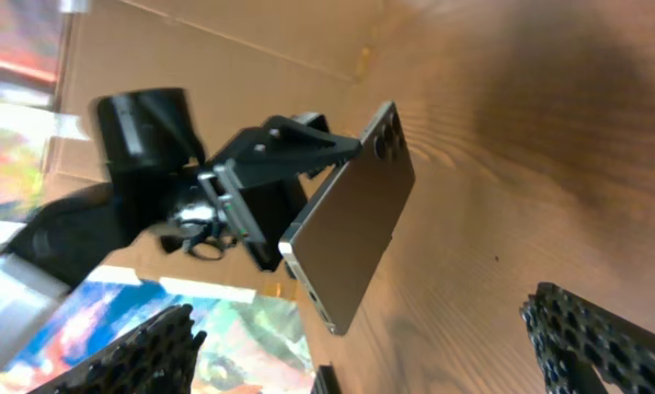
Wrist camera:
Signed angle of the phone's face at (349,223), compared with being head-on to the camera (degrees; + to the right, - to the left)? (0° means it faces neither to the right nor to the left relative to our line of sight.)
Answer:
60
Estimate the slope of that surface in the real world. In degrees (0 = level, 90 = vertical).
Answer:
51 degrees
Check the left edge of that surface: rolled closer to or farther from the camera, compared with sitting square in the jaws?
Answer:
closer
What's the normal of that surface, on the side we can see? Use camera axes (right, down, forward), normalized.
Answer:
(0.83, 0.00, -0.55)
